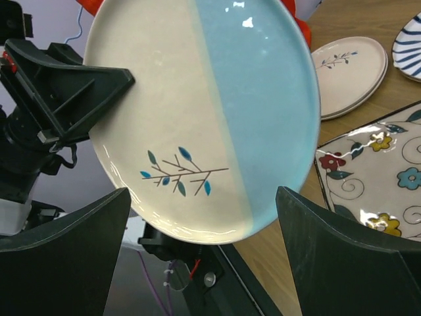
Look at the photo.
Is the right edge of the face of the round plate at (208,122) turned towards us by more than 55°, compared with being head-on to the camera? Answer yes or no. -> no
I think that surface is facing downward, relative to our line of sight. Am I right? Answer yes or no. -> yes
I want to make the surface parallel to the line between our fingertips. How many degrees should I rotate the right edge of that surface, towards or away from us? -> turn it 29° away from us
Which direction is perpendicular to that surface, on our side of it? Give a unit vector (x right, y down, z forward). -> [-0.49, 0.28, -0.82]
